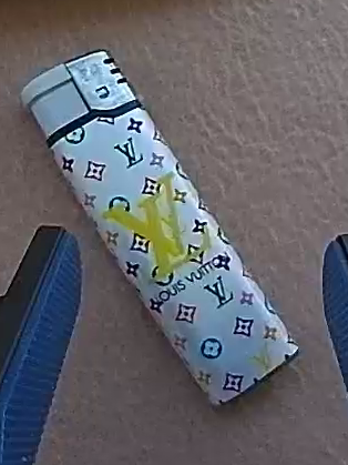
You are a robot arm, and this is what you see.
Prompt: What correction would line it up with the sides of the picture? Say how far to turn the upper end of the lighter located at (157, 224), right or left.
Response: Turn it 30 degrees right

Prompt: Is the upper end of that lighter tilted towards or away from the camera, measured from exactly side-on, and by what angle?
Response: 2 degrees away from the camera

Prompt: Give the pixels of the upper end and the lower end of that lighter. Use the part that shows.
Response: (66, 58) and (252, 386)

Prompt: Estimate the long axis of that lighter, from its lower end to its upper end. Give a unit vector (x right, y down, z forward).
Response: [-0.49, -0.87, 0.02]

